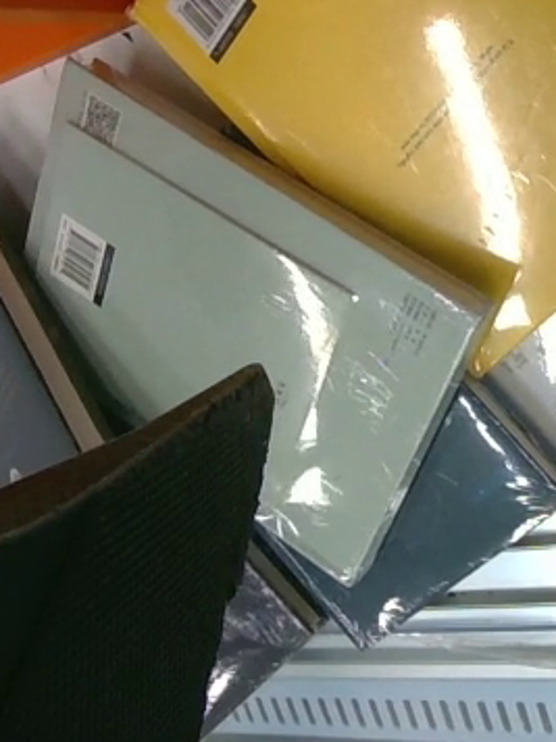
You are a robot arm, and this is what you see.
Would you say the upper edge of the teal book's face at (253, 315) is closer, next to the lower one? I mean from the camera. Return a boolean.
True
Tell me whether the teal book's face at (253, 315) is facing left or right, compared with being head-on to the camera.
Left.
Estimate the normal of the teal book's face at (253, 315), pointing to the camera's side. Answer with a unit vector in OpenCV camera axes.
x=-0.58, y=0.33, z=-0.74
